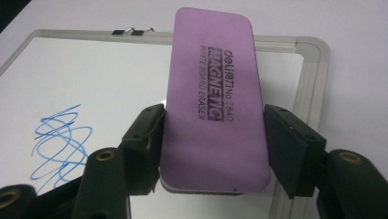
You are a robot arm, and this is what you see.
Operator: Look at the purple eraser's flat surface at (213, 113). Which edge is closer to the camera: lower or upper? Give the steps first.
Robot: Normal (right, down, forward): x=0.07, y=-0.39, z=-0.92
Result: lower
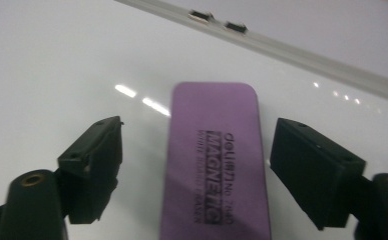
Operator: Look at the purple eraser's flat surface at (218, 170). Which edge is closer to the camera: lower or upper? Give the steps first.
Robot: Normal (right, down, forward): x=0.01, y=-0.41, z=-0.91
Result: lower
